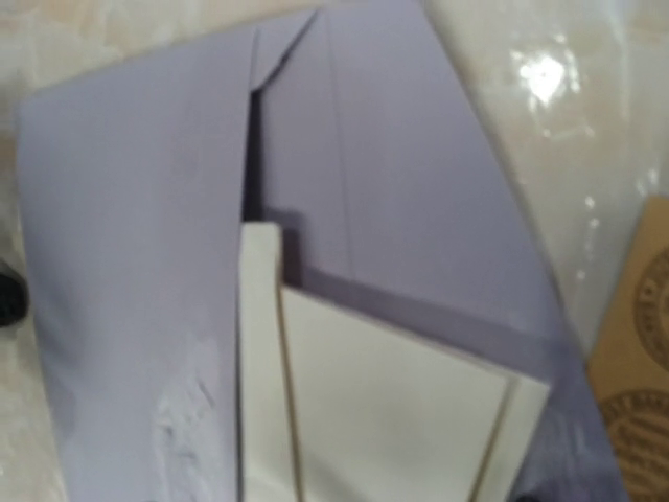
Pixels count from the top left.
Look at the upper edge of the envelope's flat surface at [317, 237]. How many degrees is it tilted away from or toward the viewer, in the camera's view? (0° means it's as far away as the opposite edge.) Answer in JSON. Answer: {"direction": "toward", "degrees": 2}
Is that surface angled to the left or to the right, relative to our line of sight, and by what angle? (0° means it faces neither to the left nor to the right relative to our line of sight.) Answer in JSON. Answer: {"direction": "left", "degrees": 27}
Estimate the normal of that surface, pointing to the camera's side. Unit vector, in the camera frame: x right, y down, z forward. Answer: (-0.42, 0.05, -0.91)
